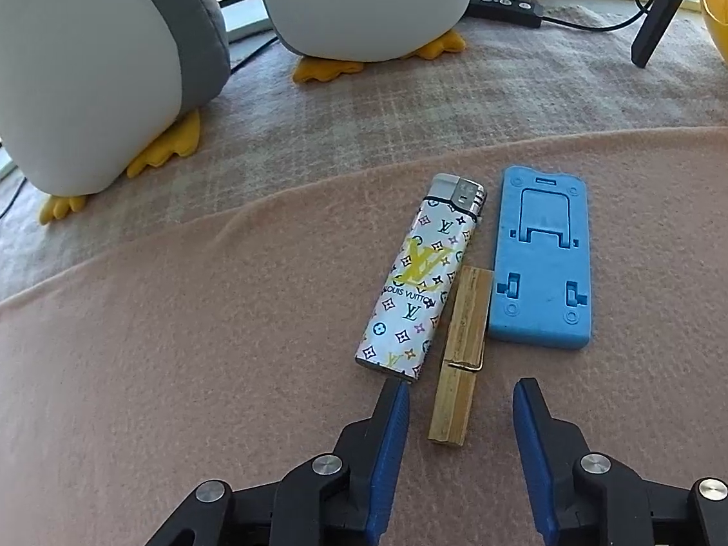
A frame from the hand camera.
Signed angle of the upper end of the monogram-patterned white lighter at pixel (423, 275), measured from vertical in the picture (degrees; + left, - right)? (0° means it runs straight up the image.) -22
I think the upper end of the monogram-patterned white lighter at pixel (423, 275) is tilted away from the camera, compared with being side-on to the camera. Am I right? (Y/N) Y
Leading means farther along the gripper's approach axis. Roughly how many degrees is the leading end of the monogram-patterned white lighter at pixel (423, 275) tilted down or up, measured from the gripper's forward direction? 50° up
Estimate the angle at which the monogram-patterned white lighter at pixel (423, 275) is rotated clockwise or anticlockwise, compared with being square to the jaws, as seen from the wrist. 22° clockwise
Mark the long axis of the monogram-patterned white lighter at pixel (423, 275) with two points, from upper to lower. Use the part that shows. (463, 177) and (385, 373)
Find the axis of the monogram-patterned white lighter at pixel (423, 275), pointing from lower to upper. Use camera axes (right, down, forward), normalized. x=0.39, y=-0.85, z=0.35
